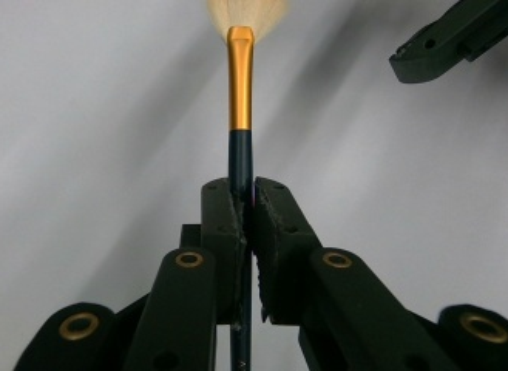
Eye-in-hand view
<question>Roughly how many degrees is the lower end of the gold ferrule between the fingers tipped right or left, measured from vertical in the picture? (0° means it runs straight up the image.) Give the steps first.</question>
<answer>Ends: lower x=239, y=129; upper x=241, y=26
Result: 1 degree left.</answer>
